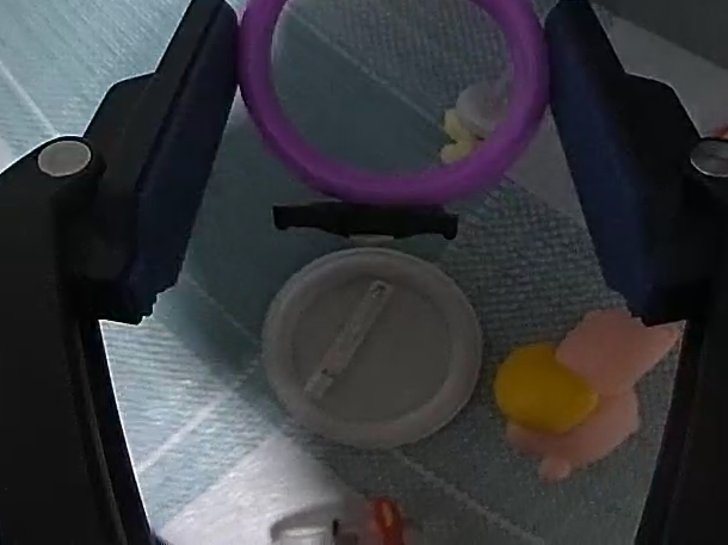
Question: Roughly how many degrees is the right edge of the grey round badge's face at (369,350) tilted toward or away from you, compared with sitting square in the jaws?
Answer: Toward me by 8°

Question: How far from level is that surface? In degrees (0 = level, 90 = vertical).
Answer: 1°

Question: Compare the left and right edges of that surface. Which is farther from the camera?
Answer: The left edge

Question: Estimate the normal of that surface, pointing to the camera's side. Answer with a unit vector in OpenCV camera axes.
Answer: (-0.17, 0.00, -0.99)

